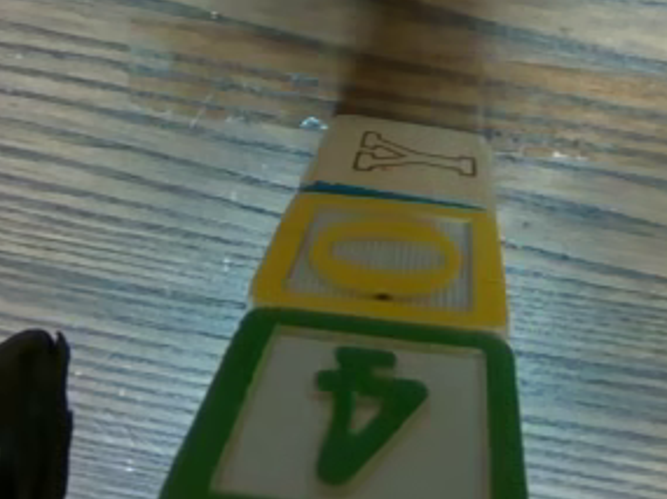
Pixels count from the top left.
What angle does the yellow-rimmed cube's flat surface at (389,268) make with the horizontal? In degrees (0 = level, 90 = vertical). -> 88°
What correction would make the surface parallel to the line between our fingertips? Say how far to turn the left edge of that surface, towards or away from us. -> turn it 6° away from us
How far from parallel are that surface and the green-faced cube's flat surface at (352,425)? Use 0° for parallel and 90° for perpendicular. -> 1°
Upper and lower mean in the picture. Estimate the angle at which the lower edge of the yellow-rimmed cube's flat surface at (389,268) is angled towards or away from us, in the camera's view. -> 58° towards
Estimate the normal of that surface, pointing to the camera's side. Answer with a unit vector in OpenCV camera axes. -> (0.07, -0.86, -0.51)
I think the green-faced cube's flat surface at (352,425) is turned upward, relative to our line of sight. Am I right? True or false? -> true
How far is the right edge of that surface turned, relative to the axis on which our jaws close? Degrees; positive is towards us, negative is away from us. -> -7
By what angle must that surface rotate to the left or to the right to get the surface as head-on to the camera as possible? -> turn it 6° left
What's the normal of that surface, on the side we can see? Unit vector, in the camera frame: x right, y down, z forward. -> (0.07, -0.85, -0.53)
